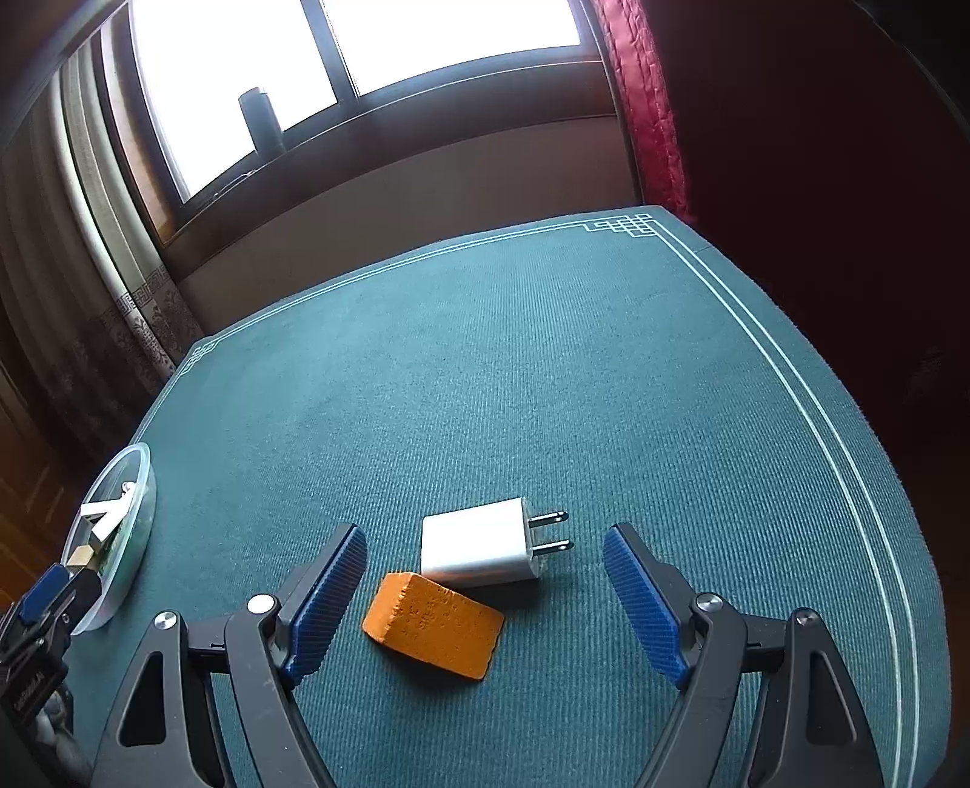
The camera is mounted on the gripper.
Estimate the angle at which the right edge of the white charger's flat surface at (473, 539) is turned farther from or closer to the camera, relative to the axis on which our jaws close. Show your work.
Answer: Normal (right, down, forward): x=-0.32, y=-0.68, z=-0.66
Line between the fingertips: x=1.00, y=0.00, z=0.00
Result: 18 deg closer
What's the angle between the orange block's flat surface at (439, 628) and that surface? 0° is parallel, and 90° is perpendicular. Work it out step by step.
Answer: Normal (right, down, forward): x=0.45, y=-0.46, z=-0.77
Other normal: x=-0.32, y=-0.68, z=-0.66
Result: 47 deg
